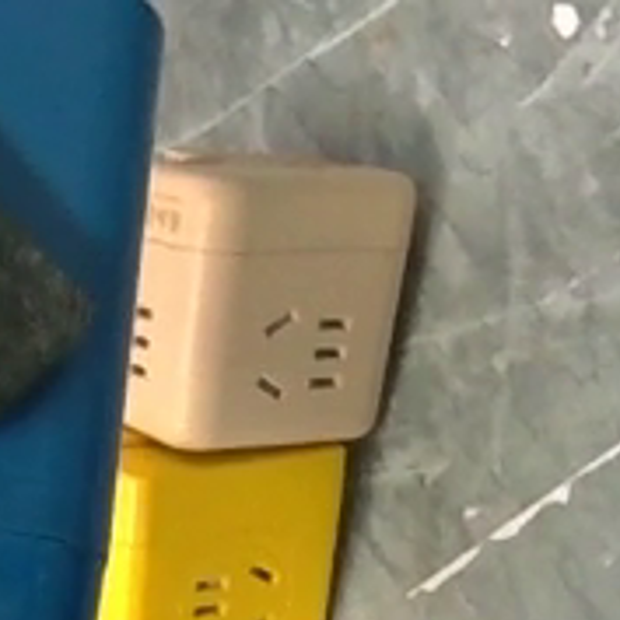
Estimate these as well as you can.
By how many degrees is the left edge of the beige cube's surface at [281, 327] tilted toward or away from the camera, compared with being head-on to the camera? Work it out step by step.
Normal (right, down, forward): [0.60, 0.19, -0.78]
Result: toward the camera by 37°
